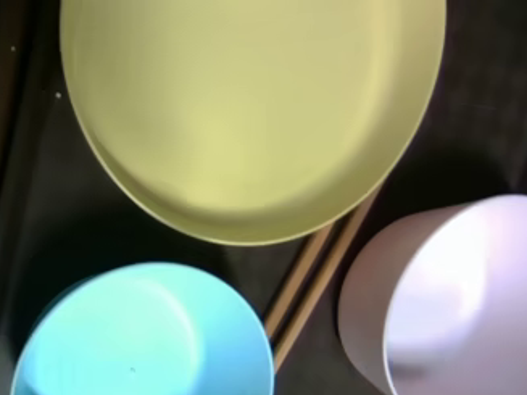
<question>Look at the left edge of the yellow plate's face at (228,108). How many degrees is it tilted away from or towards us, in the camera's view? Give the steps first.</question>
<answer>Normal (right, down, forward): x=0.54, y=0.05, z=-0.84
Result: Towards us by 29 deg</answer>
